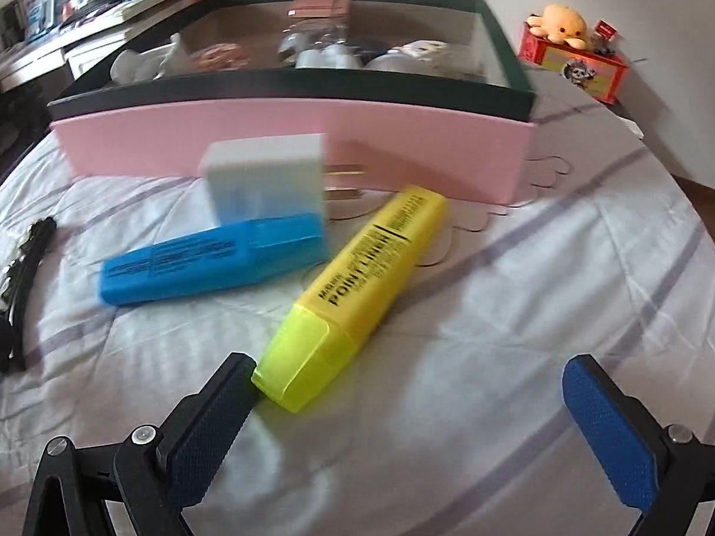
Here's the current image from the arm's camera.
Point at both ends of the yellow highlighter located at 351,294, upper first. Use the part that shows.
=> 431,187 and 273,400
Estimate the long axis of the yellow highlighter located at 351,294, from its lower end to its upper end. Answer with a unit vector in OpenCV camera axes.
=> (0.54, -0.69, 0.48)
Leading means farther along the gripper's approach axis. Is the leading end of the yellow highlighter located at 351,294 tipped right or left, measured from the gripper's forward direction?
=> right
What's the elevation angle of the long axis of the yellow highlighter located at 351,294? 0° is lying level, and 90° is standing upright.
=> 1°
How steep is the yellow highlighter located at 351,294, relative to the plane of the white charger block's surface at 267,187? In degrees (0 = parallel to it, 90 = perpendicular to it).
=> 52°
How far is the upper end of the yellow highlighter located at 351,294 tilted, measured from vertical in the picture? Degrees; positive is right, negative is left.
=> 37
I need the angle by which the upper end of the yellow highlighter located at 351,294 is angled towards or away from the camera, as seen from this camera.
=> away by 28°
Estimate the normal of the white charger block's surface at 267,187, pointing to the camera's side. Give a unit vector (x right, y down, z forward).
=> (0.05, 0.64, -0.76)
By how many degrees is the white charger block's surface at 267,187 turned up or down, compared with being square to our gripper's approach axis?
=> down by 24°
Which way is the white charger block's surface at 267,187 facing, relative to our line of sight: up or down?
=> down
